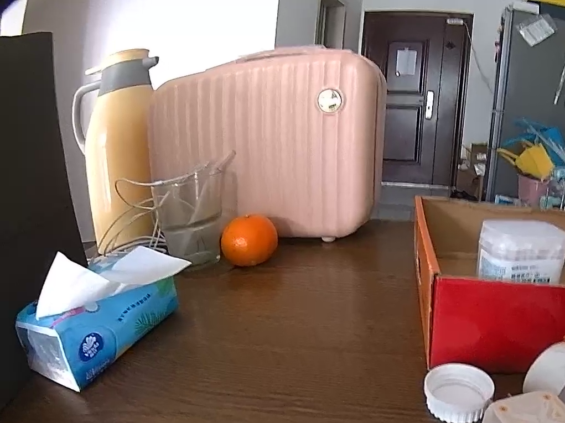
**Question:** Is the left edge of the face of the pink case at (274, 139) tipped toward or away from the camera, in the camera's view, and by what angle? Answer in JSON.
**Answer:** {"direction": "away", "degrees": 20}

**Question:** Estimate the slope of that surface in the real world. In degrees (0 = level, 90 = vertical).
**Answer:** 89°

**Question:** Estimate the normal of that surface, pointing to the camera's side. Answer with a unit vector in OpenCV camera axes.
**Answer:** [-0.31, 0.27, -0.91]

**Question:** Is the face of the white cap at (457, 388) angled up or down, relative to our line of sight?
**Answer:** Up

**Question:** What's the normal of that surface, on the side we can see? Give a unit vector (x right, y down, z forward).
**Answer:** [-0.16, -0.90, -0.41]

